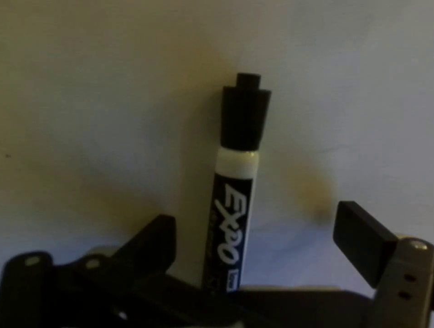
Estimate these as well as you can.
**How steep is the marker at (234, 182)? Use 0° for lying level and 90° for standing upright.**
2°

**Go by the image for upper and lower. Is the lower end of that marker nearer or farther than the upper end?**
farther

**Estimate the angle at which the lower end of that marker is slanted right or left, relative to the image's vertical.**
left by 8°

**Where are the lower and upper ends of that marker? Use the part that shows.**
(219, 294) and (249, 73)

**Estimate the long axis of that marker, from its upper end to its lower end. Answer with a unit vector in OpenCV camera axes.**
[-0.11, 0.97, 0.23]

